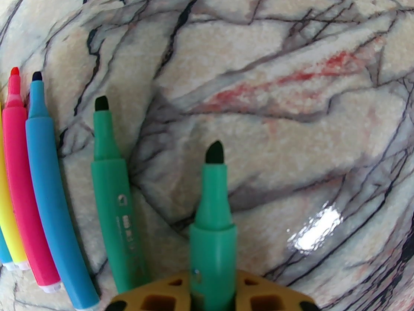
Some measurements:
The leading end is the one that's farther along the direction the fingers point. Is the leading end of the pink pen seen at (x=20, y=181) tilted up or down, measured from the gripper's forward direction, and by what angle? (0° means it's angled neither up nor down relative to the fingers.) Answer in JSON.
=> {"direction": "up", "degrees": 58}
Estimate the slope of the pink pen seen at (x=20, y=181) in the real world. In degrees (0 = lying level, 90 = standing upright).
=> 1°
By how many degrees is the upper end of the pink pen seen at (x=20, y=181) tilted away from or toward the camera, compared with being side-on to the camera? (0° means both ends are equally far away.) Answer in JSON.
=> {"direction": "away", "degrees": 3}
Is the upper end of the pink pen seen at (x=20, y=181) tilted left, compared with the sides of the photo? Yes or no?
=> Yes
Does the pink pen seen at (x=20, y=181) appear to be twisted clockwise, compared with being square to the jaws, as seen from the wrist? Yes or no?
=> No
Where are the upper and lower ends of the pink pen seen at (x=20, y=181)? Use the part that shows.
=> (x=15, y=67) and (x=52, y=289)
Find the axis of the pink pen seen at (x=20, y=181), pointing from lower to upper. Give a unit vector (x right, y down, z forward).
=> [-0.20, -0.98, 0.02]
